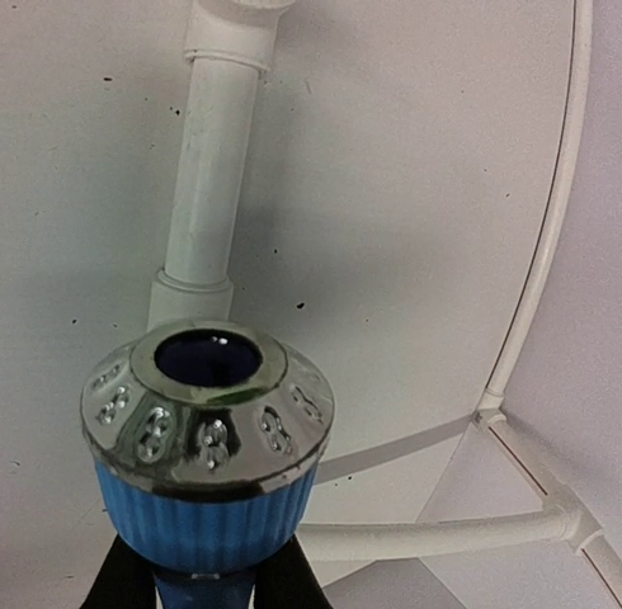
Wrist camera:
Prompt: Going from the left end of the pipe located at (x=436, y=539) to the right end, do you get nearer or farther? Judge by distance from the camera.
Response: farther

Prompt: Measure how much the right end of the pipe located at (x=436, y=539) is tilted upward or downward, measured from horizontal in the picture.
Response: 6 degrees upward

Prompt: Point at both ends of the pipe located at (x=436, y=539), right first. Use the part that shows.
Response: (x=574, y=517) and (x=297, y=545)

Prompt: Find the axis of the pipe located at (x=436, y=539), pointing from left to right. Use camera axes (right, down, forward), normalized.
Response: (0.94, 0.14, 0.30)

